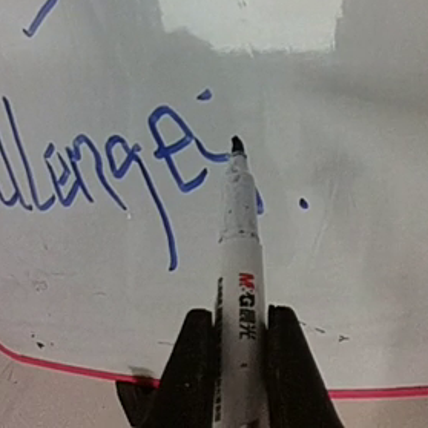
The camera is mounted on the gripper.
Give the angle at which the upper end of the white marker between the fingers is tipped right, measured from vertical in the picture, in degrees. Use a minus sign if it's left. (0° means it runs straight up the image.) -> 0
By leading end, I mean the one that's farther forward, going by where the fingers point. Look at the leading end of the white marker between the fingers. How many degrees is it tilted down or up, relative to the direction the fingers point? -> 3° up
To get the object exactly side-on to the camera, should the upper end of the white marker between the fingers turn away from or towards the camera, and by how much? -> Turn it 40° towards the camera
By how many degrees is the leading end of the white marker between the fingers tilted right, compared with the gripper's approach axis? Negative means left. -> 0
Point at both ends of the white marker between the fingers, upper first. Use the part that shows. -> 239,137 and 241,427
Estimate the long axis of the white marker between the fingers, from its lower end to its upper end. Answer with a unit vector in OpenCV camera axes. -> x=0.03, y=-0.72, z=0.69
